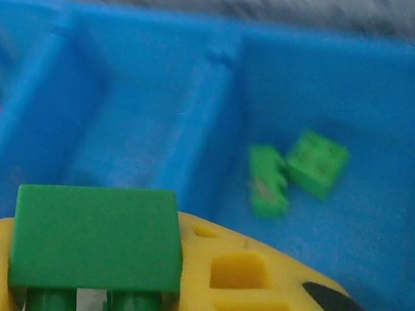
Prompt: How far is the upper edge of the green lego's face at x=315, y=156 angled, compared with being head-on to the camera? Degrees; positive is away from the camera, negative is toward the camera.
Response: 21

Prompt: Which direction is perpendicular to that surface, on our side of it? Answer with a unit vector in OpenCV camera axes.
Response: (-0.17, -0.35, -0.92)

